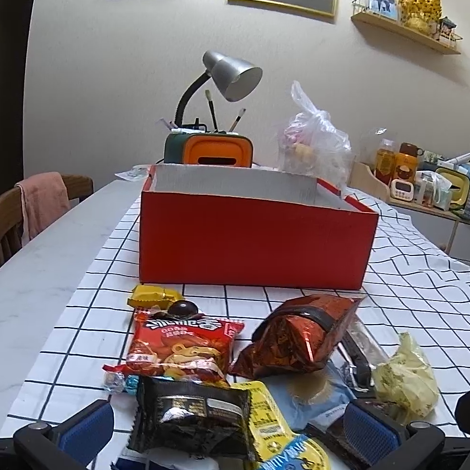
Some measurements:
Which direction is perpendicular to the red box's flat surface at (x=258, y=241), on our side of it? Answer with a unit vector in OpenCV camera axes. [0.13, 0.41, -0.90]
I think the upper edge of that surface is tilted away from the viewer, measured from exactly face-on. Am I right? no
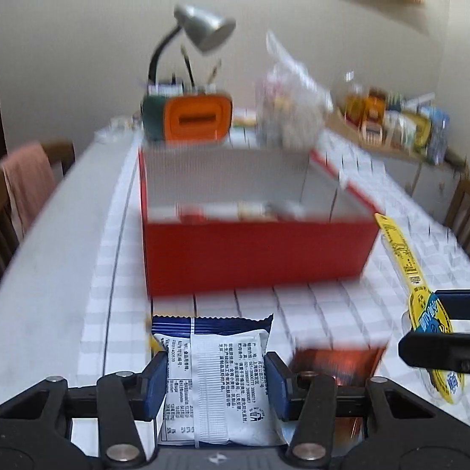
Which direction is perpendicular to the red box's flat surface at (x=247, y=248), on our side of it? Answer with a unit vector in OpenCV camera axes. [0.24, 0.62, -0.75]
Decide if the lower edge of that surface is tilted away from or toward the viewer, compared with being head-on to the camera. away from the viewer
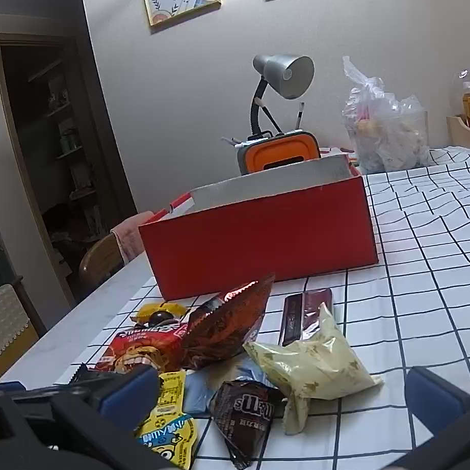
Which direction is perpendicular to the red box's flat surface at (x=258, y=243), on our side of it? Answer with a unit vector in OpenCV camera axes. [-0.19, 0.39, -0.90]
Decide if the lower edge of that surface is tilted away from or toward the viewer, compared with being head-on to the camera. away from the viewer
